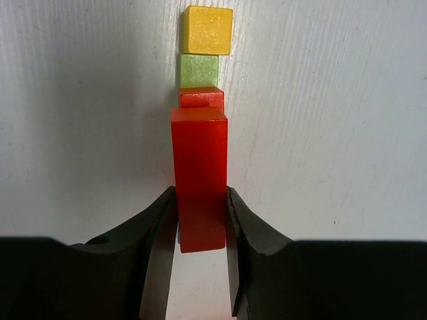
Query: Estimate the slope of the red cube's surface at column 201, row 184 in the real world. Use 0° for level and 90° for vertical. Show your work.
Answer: Normal (right, down, forward): x=0.17, y=0.38, z=-0.91
Up: x=0.20, y=0.37, z=-0.91
Result: 2 deg.
